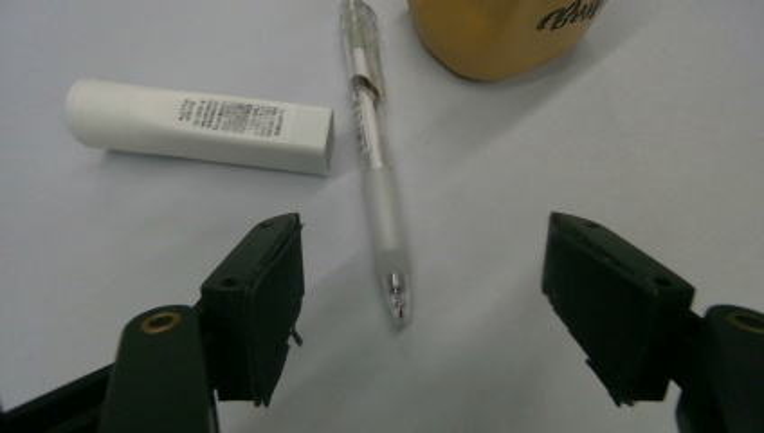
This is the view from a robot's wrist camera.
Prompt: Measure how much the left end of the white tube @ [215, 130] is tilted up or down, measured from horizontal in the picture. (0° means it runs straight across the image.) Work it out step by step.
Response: Ends: left [65, 113]; right [333, 143]
Result: 6 degrees up

